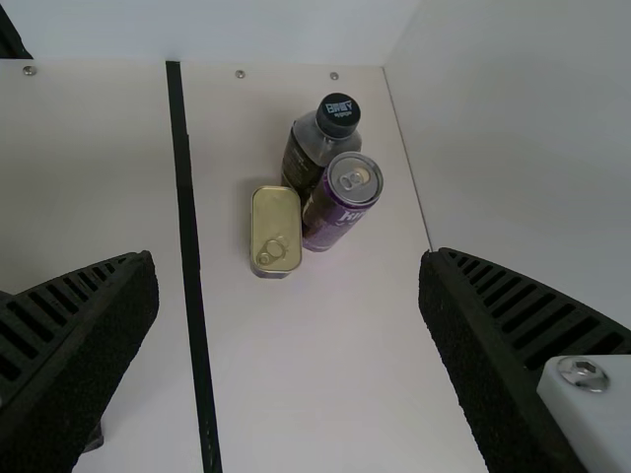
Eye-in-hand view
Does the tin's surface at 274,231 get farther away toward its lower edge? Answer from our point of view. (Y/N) N
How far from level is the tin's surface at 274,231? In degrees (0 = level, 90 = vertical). 2°
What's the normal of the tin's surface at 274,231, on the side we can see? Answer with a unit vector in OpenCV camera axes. x=0.22, y=-0.28, z=-0.94
